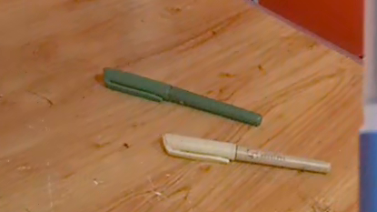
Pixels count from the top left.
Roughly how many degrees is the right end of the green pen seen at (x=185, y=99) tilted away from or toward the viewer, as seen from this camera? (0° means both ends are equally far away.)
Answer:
Toward by 11 degrees
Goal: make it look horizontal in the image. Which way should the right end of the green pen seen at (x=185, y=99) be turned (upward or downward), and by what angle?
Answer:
Turn it up by 15 degrees
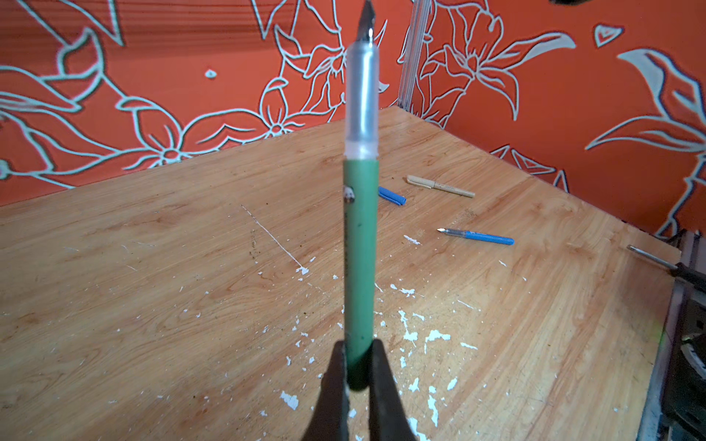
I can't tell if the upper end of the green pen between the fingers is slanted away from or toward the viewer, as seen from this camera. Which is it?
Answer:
Toward
